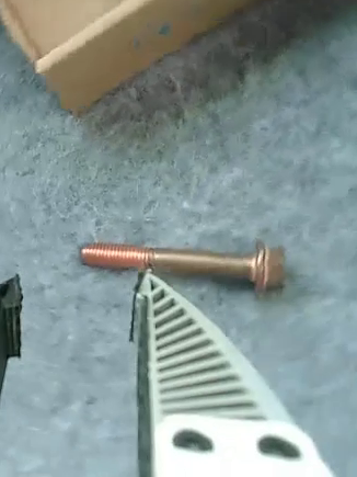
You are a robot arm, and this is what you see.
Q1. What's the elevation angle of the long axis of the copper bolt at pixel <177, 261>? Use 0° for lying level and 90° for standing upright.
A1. 3°.

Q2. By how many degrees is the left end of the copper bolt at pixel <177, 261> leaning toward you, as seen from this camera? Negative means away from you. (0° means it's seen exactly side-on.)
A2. -7

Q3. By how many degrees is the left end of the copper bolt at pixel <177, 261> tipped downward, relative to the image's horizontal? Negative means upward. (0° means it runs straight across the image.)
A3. -5

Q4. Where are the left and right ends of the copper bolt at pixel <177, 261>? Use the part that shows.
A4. <81, 252> and <284, 270>

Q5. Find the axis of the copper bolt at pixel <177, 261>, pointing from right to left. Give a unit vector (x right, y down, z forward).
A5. x=-0.99, y=-0.07, z=0.13

